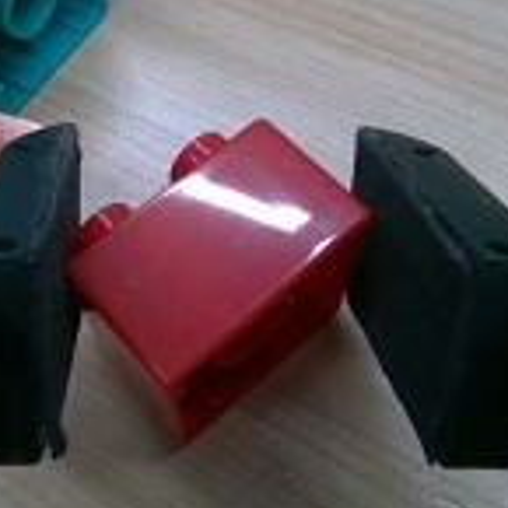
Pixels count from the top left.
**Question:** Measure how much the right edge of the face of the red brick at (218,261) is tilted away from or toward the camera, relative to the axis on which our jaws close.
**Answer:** Toward the camera by 5 degrees

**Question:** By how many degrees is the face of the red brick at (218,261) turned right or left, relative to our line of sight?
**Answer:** 0 degrees

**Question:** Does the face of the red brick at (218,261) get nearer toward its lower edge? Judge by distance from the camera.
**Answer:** Yep

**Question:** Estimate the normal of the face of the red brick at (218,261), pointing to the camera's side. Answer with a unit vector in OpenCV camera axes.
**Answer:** [0.03, -0.46, -0.88]

